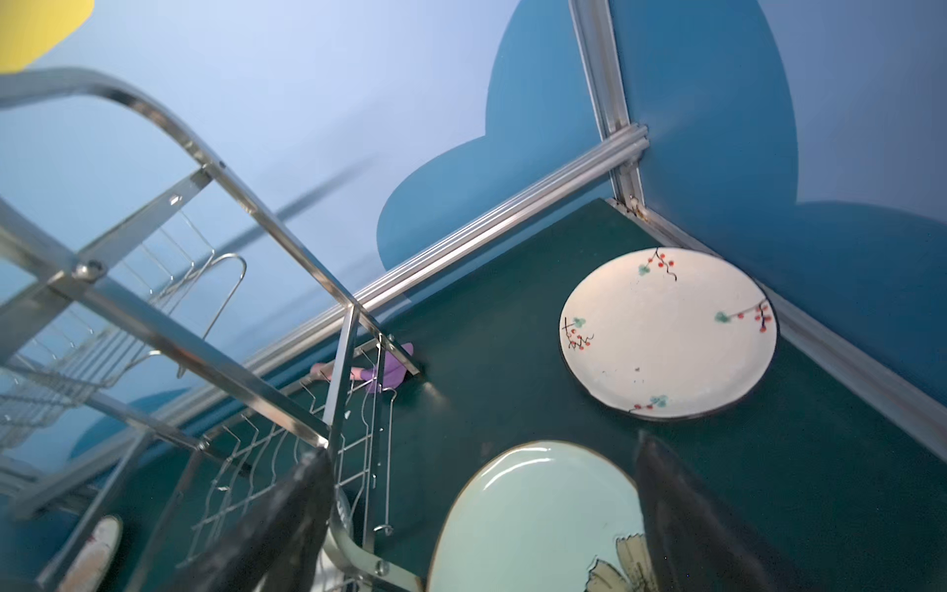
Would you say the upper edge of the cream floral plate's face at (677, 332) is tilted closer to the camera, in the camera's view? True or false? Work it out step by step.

Normal (right, down, forward): (-0.45, -0.64, -0.62)
Result: False

